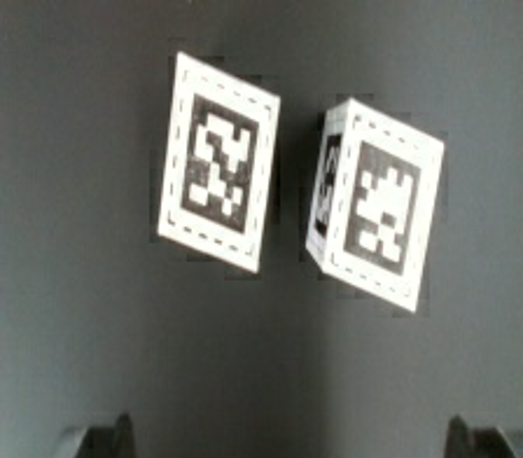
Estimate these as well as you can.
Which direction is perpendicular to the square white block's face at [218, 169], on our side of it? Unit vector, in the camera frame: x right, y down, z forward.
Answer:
x=0.07, y=0.10, z=-0.99
